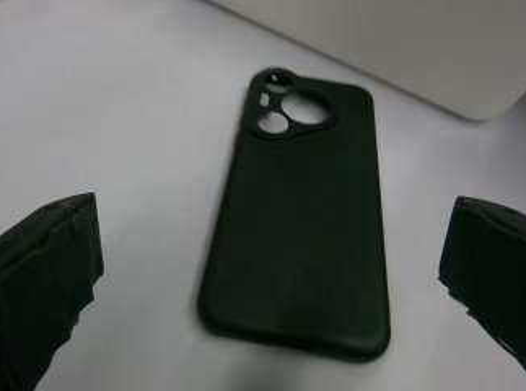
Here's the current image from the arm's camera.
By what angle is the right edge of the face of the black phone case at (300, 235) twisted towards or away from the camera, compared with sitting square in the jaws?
4° away
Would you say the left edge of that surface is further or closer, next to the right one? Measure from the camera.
closer
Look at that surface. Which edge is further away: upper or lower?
upper
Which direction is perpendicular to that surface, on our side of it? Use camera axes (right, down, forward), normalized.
x=0.13, y=-0.56, z=-0.82
